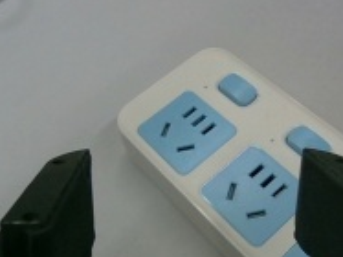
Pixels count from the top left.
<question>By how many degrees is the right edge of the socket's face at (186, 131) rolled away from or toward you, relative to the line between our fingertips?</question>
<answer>6° toward</answer>
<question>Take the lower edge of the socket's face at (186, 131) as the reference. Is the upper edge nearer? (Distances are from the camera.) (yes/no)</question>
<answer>no</answer>
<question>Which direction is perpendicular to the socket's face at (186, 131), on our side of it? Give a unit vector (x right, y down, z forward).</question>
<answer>x=-0.08, y=-0.54, z=-0.83</answer>
